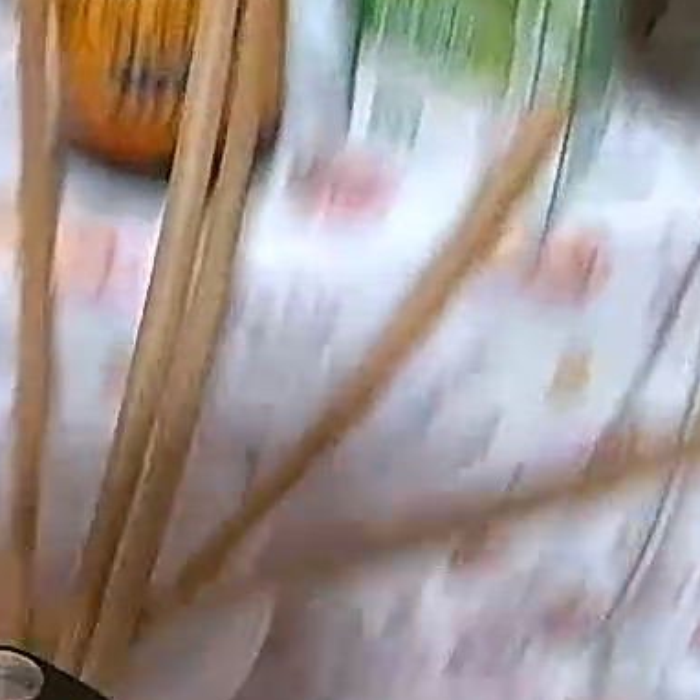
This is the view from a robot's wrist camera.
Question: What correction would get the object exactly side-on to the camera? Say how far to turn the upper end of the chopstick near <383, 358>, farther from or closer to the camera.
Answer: turn it farther from the camera by 8°

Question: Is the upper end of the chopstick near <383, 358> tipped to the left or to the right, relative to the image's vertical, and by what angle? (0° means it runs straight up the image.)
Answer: to the right by 38°

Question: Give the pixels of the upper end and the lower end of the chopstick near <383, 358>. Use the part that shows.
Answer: <559, 107> and <179, 587>

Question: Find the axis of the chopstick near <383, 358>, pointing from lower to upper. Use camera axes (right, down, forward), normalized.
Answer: (0.64, -0.75, -0.15)

